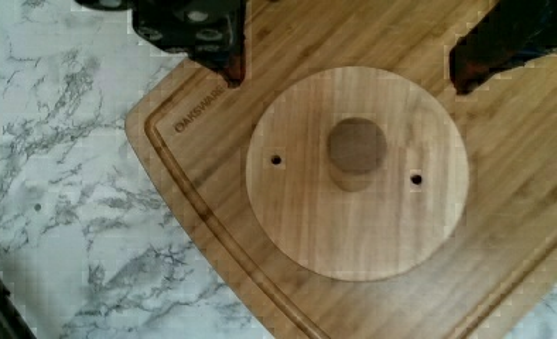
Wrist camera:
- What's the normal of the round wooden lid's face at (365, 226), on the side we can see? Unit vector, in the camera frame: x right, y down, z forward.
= x=-0.13, y=-0.18, z=-0.98
